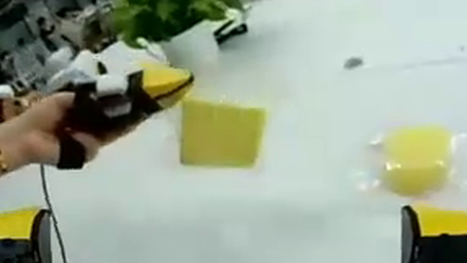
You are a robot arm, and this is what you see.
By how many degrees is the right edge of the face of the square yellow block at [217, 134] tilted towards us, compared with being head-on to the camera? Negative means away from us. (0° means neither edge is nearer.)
0

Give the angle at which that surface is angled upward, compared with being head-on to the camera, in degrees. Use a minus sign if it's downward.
-15

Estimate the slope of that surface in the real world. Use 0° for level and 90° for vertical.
74 deg

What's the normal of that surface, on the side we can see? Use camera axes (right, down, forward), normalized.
(0.05, 0.25, -0.97)

